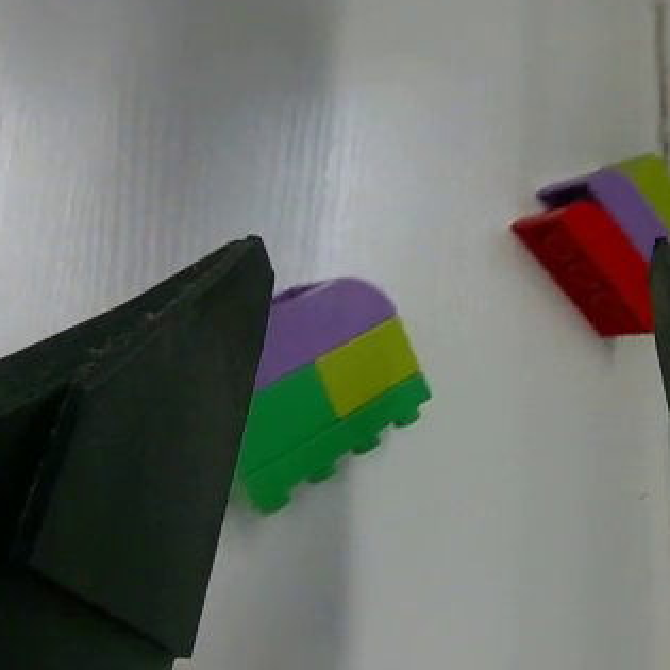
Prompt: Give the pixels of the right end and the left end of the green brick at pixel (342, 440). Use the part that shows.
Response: (428, 387) and (250, 497)

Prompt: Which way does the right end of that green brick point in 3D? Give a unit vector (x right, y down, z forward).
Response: x=0.82, y=-0.42, z=0.39

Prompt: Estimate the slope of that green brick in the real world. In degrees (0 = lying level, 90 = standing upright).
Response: 1°

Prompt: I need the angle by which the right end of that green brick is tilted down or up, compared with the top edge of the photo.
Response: up by 32°

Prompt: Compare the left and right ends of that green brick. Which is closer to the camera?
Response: the left end

